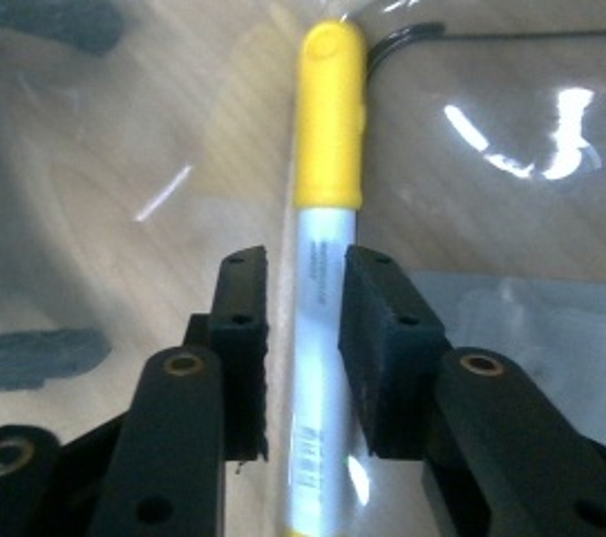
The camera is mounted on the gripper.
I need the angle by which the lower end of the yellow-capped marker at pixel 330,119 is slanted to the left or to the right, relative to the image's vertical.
Left by 3°
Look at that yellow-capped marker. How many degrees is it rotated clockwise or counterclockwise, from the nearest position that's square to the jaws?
CW by 3°
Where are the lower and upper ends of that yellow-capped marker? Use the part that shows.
325,207 and 336,21
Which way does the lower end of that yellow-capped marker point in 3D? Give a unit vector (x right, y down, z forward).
x=-0.06, y=1.00, z=0.07
